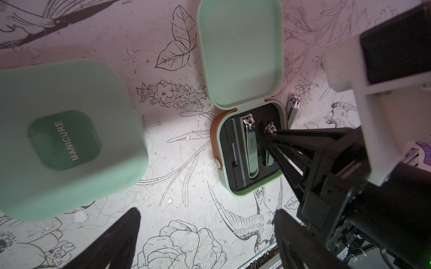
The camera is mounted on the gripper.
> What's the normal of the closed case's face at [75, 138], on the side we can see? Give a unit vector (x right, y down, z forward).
(0.41, 0.16, -0.90)
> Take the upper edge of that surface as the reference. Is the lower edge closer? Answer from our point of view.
no
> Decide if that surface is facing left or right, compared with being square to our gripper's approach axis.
right
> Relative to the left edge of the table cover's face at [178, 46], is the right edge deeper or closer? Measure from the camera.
deeper
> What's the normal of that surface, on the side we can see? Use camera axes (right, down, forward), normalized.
(0.41, 0.16, -0.90)
